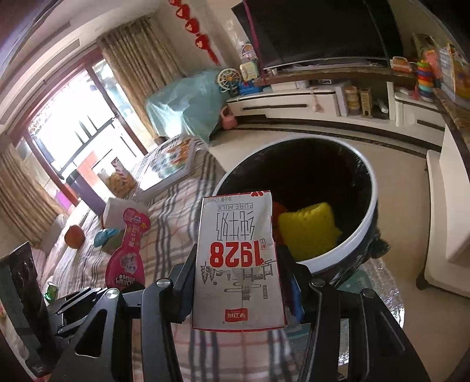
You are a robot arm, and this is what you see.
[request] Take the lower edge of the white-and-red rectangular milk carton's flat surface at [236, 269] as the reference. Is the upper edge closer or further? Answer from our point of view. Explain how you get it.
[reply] Normal (right, down, forward): (-0.11, -0.59, -0.80)
Result: Further
